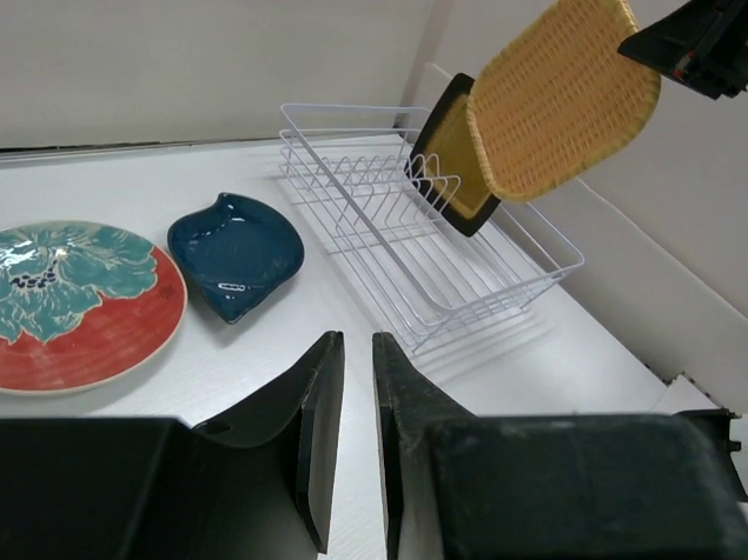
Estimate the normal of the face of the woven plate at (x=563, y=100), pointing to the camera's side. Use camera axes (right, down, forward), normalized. (-0.81, -0.04, -0.59)
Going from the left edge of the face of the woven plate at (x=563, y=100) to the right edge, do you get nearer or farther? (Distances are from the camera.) nearer
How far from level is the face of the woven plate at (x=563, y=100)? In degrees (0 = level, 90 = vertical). 82°
